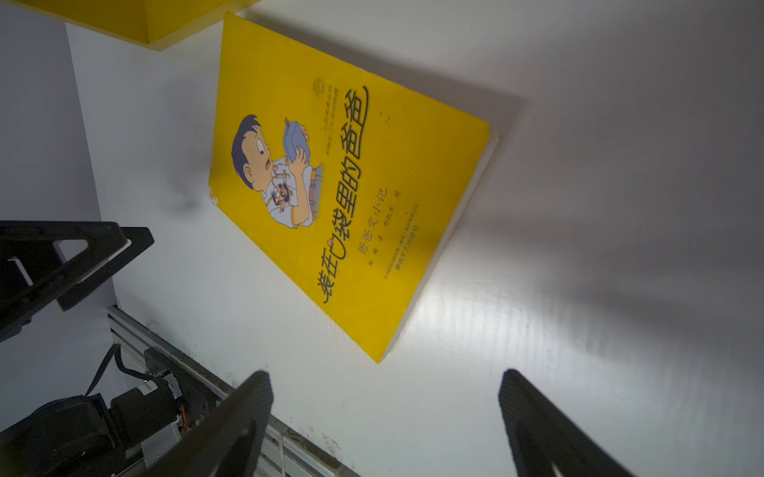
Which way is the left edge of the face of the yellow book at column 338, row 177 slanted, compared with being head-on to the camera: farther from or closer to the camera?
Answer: Farther.
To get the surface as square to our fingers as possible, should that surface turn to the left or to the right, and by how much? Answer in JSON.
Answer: {"turn": "right", "degrees": 32}
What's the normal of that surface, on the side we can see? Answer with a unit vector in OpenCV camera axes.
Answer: x=-0.52, y=0.18, z=-0.83
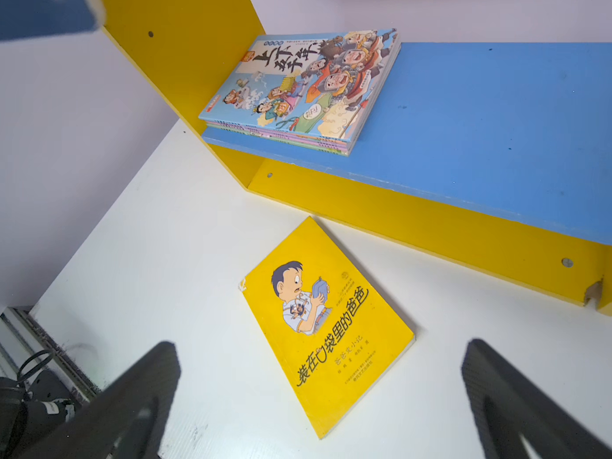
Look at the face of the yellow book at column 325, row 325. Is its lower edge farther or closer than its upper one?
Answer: Closer.
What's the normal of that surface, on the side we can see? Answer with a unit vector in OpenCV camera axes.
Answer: x=-0.36, y=-0.42, z=-0.83
